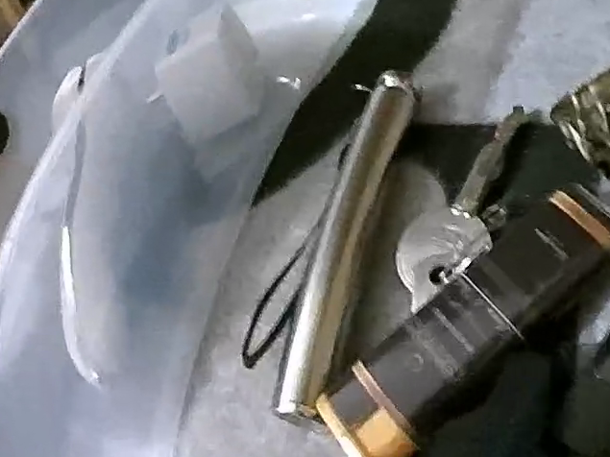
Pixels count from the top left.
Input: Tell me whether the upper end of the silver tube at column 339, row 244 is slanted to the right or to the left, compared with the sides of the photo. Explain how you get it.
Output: Ends: upper column 402, row 73; lower column 298, row 420
Result: right
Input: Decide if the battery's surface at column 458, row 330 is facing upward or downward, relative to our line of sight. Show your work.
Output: Normal (right, down, forward): x=-0.46, y=-0.53, z=-0.71
Result: up
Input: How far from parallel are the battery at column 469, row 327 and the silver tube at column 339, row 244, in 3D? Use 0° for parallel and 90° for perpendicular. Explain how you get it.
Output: Ends: right column 603, row 204; left column 342, row 453
Axis, left to right (right, down, forward): x=0.77, y=-0.63, z=-0.04
Other ends: upper column 402, row 73; lower column 298, row 420
Other axis, lower to upper: x=0.32, y=-0.85, z=0.42
Result: 40 degrees
